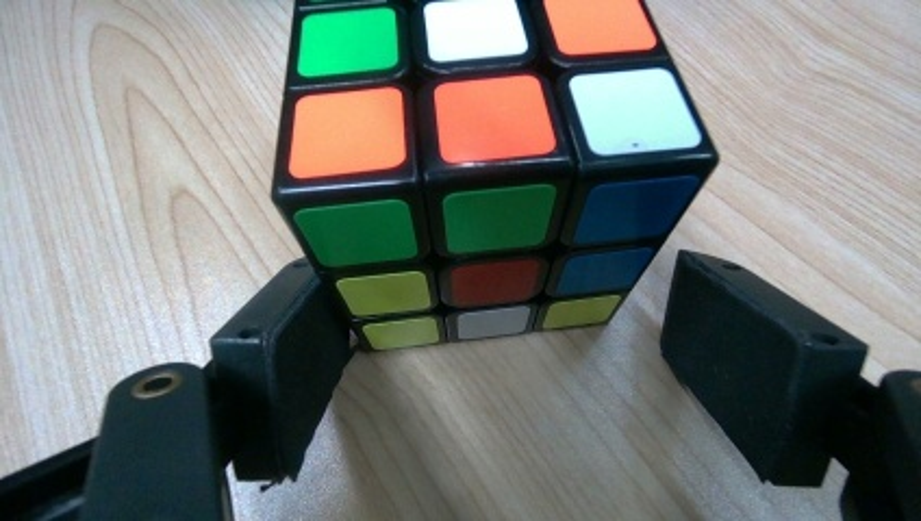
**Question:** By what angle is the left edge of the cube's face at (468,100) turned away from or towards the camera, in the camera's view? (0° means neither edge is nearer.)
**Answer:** 1° away from the camera.

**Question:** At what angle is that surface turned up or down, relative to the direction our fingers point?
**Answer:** 43° up.

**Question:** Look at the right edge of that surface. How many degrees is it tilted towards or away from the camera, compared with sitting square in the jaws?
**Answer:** 2° towards the camera.

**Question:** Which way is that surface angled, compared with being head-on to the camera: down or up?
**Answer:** Up.

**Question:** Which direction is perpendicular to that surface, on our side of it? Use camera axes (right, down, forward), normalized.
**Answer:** x=-0.03, y=-0.42, z=-0.91

